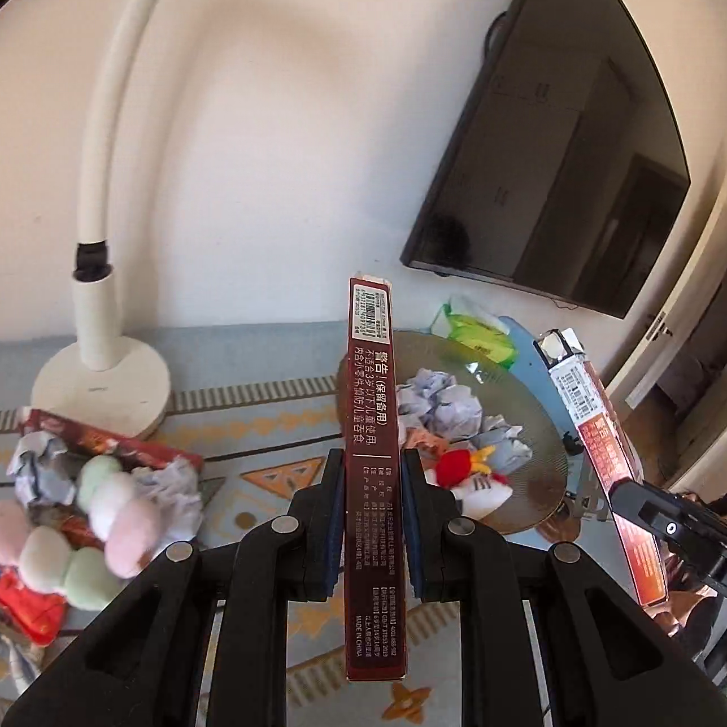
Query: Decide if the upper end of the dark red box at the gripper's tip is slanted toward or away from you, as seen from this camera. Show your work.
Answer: Ends: upper (370,276); lower (374,681)
Axis, lower to upper (right, down, forward): [0.00, -0.82, 0.57]
Result: Away.
